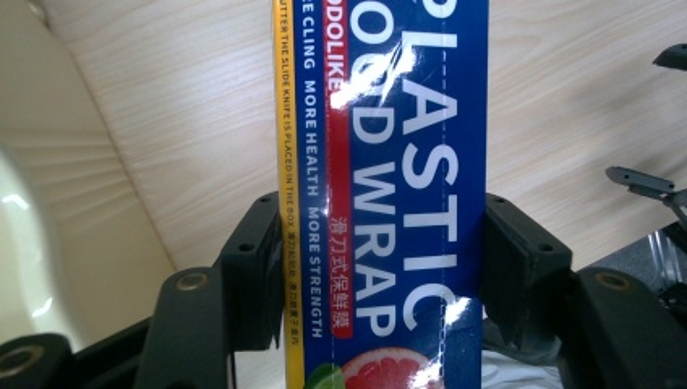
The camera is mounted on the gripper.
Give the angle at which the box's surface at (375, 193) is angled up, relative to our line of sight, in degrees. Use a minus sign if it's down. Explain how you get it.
Normal (right, down, forward): [0.07, 0.08, -0.99]
Result: -4

